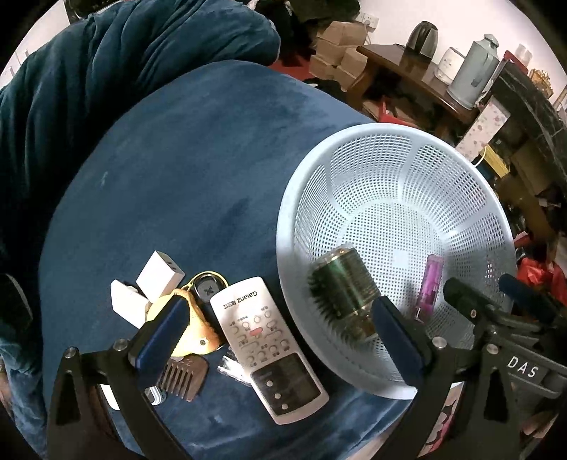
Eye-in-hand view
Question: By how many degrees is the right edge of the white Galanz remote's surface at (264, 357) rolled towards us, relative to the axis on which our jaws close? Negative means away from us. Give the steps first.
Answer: Normal (right, down, forward): (0.03, -0.45, -0.89)
Line between the fingertips: (1.00, 0.01, 0.02)
Result: -1

